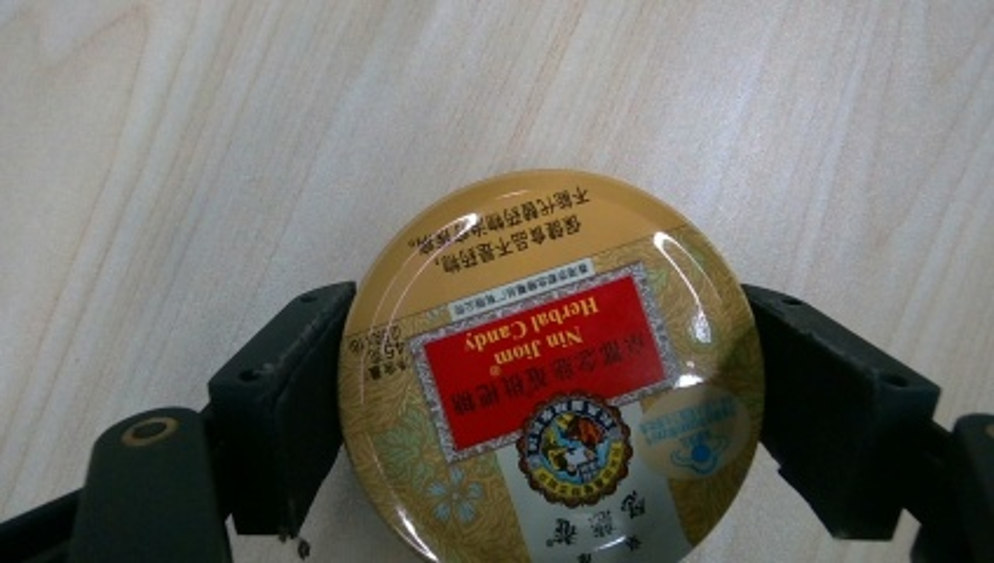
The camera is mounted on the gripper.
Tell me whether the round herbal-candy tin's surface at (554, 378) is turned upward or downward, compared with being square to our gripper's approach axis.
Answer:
up
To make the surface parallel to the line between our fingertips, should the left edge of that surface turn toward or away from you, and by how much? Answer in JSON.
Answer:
{"turn": "away", "degrees": 2}
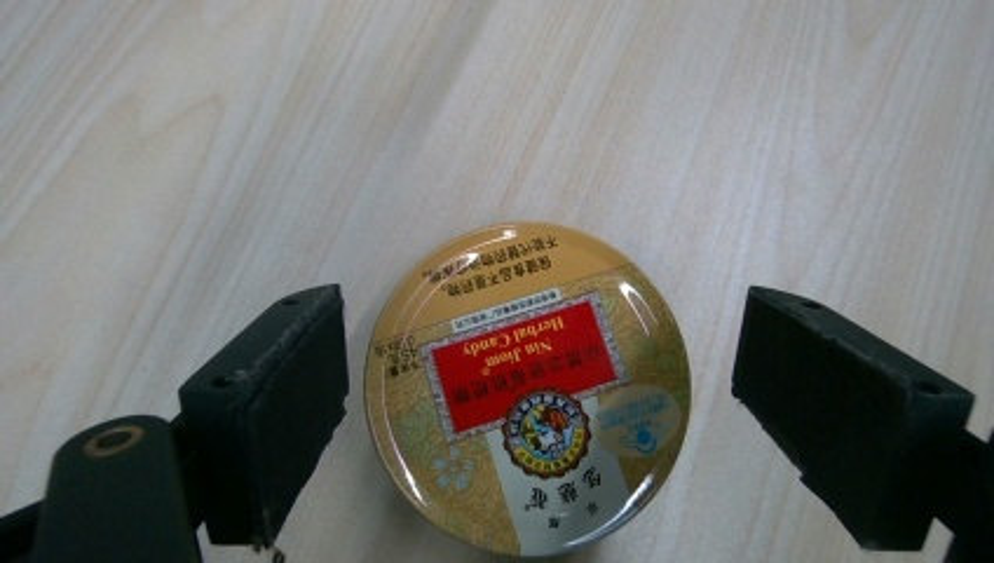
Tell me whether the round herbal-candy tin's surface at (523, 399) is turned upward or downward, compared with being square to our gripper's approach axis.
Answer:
up
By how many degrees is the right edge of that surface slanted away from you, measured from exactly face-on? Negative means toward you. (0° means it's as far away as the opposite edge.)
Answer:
6
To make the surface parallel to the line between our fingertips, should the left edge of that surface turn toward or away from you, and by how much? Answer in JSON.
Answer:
{"turn": "away", "degrees": 3}
